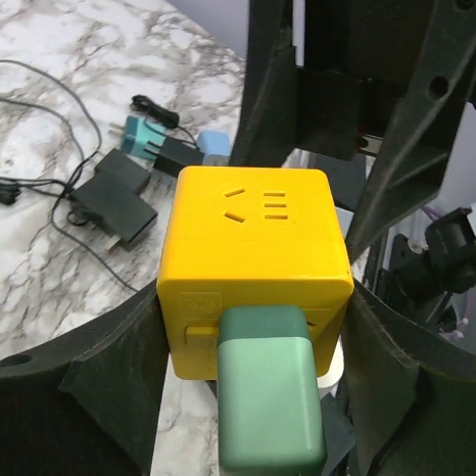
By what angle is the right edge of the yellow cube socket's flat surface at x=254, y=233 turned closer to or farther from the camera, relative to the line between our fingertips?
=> Farther by 4 degrees.
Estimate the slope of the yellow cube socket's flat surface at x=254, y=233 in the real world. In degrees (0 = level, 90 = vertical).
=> 26 degrees.
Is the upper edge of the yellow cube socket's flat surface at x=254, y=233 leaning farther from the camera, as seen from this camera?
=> Yep.
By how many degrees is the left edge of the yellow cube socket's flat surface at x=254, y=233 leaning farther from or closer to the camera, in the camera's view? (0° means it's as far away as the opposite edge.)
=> Closer by 2 degrees.
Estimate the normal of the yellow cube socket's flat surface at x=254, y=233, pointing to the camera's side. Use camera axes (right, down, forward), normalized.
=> (0.00, -0.71, -0.70)
